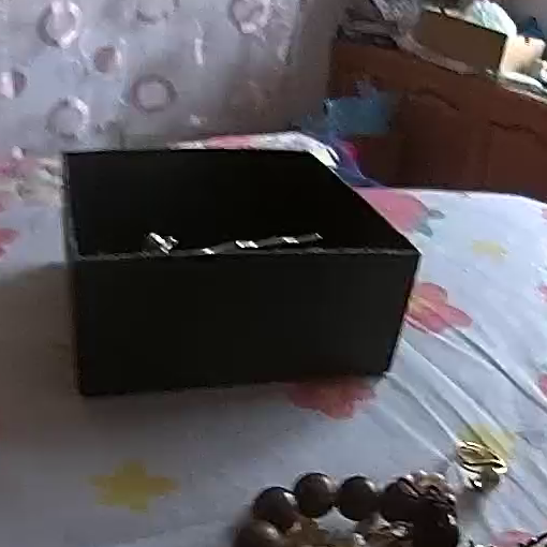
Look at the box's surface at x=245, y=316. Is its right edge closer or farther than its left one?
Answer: Farther.
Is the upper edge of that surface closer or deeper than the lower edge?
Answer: Closer.
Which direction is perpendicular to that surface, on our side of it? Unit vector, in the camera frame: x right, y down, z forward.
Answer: [0.29, 0.46, -0.84]
